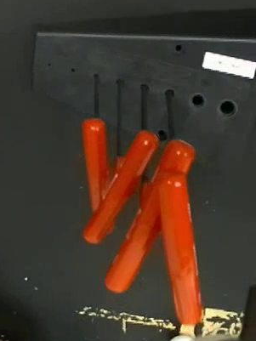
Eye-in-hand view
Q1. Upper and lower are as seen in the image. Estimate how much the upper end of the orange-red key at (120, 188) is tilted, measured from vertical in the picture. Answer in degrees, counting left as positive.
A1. -29

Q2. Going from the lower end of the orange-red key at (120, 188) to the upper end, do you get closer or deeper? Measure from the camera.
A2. Closer

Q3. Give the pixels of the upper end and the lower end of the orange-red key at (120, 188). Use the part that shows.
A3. (151, 132) and (91, 243)

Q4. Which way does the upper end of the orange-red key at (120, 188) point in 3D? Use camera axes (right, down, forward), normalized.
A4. (0.44, -0.80, -0.40)

